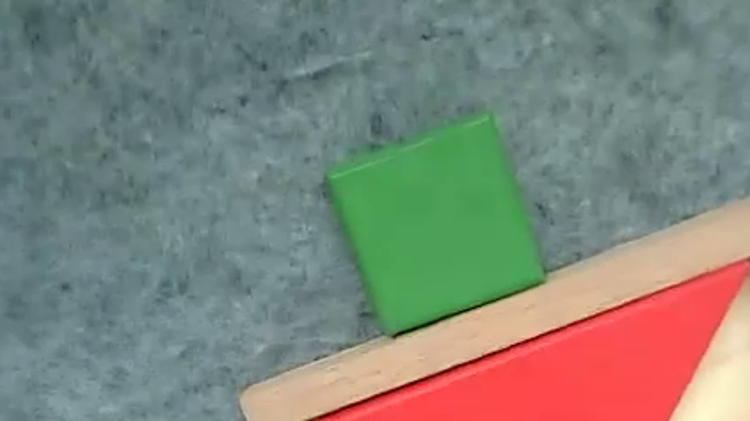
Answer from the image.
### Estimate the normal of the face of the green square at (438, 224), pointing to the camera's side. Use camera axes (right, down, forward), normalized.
[-0.12, 0.06, -0.99]

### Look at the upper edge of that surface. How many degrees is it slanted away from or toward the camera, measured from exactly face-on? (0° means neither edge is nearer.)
4 degrees toward.

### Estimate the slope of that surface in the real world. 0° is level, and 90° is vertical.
3 degrees.

